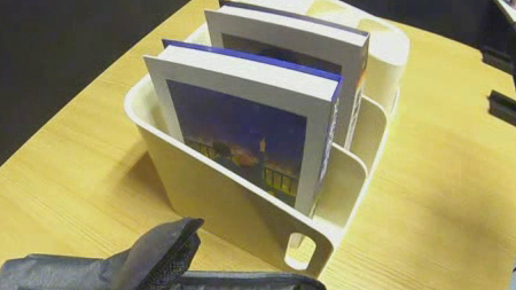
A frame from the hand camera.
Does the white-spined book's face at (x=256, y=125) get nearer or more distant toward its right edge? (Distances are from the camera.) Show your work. Normal (right, down, forward): [-0.44, 0.65, -0.62]
Result: Nearer
